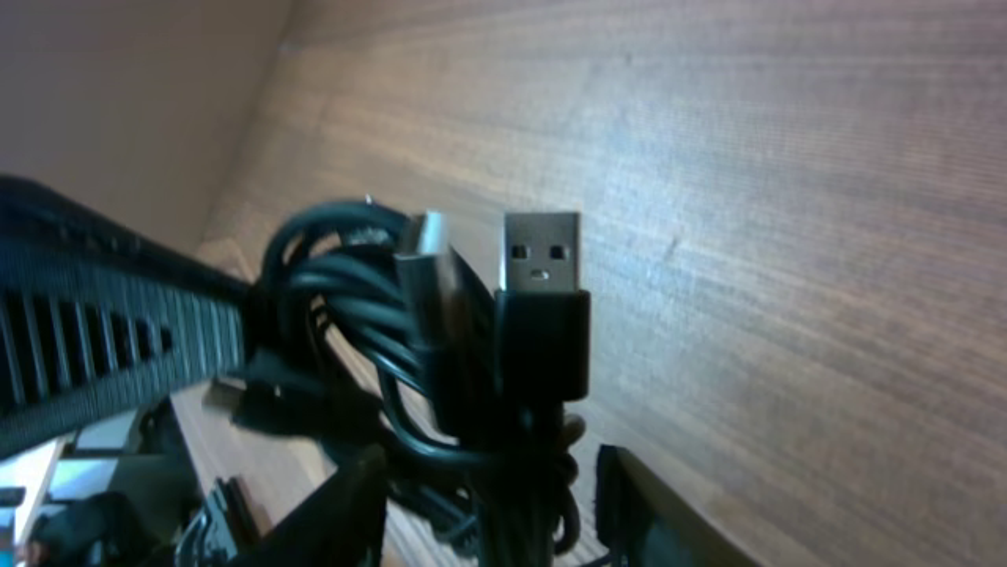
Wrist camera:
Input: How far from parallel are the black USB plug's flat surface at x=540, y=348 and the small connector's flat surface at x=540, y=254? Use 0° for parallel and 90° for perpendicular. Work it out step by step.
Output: Normal (right, down, forward): (-0.09, 0.32, -0.94)
Other normal: (-0.12, -0.12, -0.98)
Result: 26 degrees
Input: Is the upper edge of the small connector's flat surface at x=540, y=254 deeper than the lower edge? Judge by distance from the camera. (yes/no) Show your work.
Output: Normal (right, down, forward): (-0.12, -0.12, -0.98)
Result: yes
